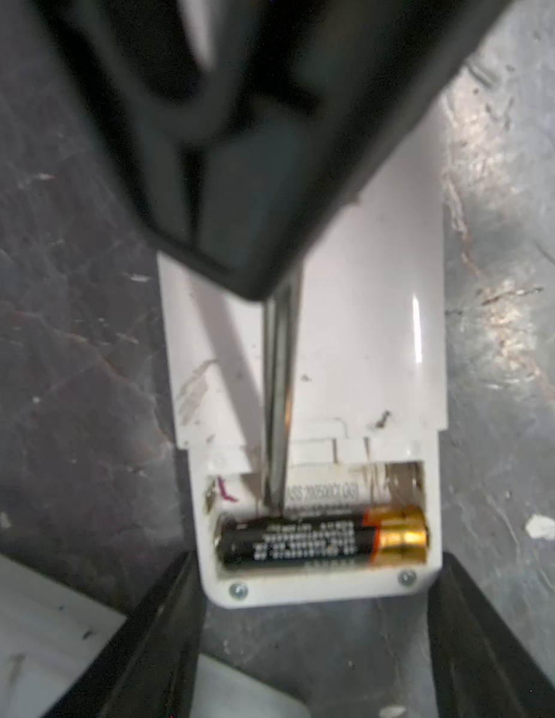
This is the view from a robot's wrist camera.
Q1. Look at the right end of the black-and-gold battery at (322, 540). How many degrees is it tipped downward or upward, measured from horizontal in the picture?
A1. 1° up

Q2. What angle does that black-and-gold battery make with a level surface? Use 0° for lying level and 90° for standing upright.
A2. 1°

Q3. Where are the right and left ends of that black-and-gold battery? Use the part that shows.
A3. (428, 538) and (217, 543)

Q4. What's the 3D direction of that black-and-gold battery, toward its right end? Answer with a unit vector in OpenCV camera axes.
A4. x=1.00, y=-0.02, z=-0.09

